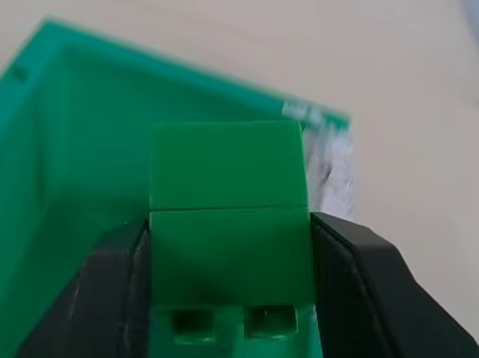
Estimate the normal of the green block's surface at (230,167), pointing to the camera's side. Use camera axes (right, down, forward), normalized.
[0.03, -0.33, -0.94]
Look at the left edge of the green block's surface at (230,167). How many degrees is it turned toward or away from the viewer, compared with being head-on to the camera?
toward the viewer by 1°
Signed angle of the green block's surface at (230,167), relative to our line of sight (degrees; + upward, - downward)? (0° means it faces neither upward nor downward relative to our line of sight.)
21
